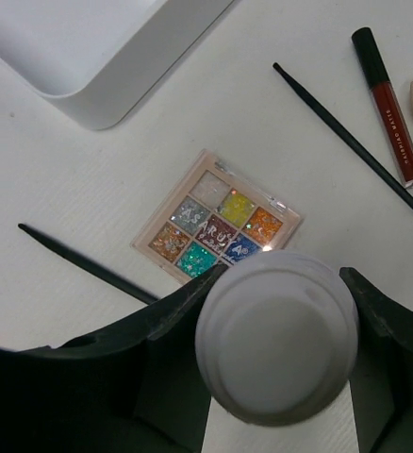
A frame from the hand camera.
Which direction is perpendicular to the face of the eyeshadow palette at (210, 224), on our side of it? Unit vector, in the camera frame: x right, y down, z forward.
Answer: (-0.23, -0.15, -0.96)
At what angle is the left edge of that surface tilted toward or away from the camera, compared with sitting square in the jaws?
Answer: Toward by 1°
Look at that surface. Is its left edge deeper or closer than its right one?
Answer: Deeper
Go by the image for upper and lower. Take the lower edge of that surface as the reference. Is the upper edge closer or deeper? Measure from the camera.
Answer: Deeper
